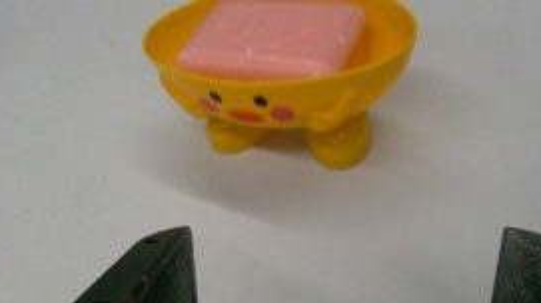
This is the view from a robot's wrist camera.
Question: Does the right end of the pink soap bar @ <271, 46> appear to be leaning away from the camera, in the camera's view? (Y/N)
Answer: N

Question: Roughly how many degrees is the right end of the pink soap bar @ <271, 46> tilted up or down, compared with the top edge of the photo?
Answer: 3 deg up.

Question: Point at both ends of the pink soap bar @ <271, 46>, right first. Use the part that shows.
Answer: <364, 42> and <176, 51>

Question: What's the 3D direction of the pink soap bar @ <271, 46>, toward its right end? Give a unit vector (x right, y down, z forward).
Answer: [0.96, 0.00, -0.28]

